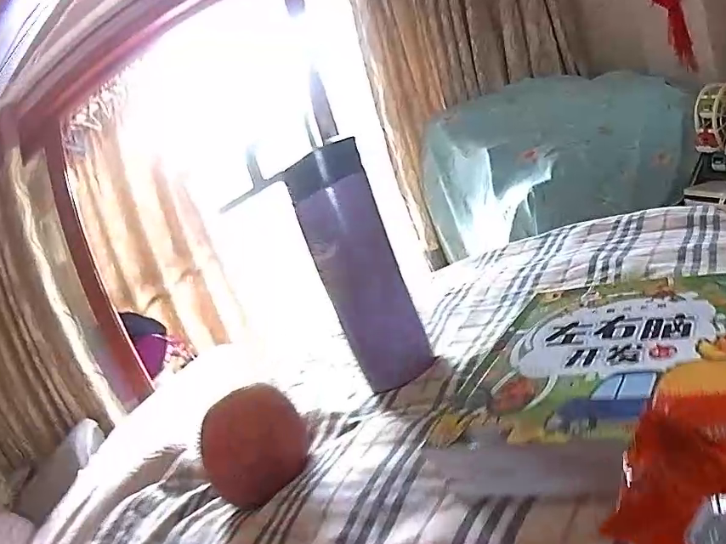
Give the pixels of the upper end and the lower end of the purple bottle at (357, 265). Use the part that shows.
(317, 147) and (406, 382)
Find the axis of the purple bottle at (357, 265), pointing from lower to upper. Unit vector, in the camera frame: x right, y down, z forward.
(-0.41, -0.91, -0.06)
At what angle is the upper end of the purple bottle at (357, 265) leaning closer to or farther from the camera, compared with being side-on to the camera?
3° closer
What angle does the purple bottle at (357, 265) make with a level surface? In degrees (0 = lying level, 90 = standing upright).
86°
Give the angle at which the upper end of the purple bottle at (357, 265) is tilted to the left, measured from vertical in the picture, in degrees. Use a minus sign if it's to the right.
21
